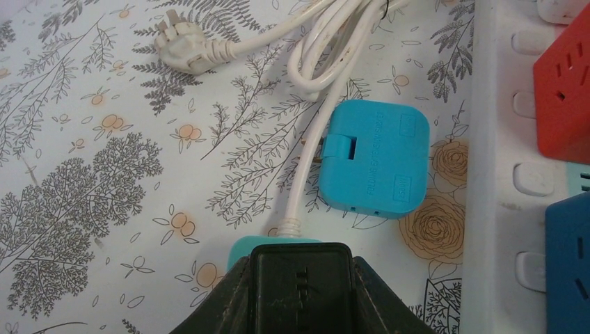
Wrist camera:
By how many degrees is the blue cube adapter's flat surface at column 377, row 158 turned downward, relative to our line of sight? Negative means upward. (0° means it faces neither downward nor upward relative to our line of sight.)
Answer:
-23
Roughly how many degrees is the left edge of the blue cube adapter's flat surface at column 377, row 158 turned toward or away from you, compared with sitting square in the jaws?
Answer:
away by 4°
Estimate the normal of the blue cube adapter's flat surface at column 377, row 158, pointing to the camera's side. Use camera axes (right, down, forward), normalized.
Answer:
(-0.11, -0.37, -0.92)
